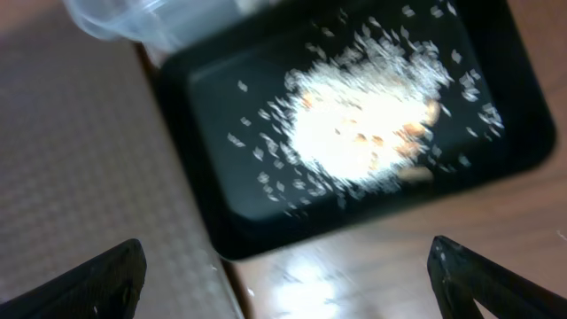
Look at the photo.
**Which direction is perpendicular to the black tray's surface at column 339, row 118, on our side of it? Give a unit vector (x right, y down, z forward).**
x=-0.16, y=0.06, z=-0.99

